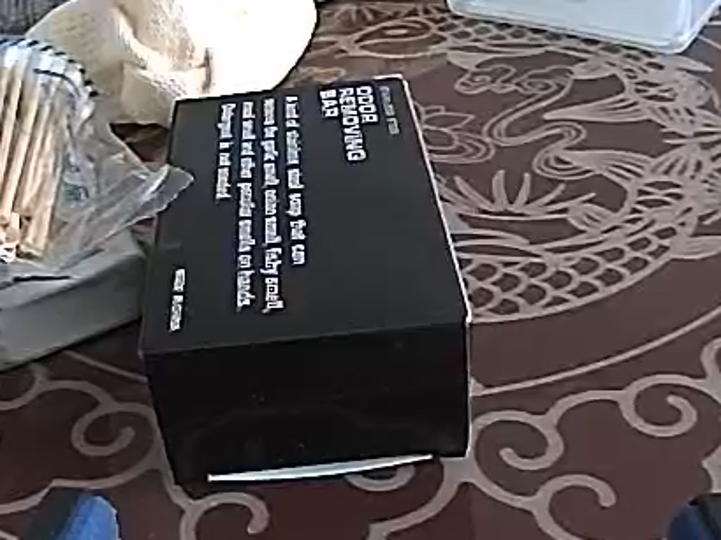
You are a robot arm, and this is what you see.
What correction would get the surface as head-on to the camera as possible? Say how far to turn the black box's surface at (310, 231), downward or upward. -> Turn it downward by 55°.
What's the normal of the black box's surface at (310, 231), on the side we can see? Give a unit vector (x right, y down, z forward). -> (-0.08, -0.79, -0.60)
